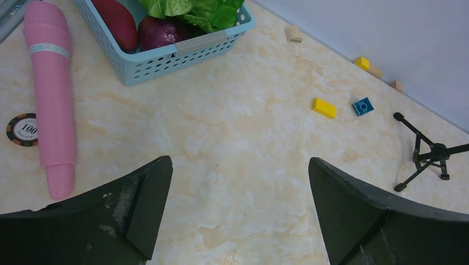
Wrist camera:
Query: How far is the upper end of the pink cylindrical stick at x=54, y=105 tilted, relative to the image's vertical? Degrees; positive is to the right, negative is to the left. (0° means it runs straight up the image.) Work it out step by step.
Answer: Ends: upper x=42, y=1; lower x=64, y=199
Result: -6
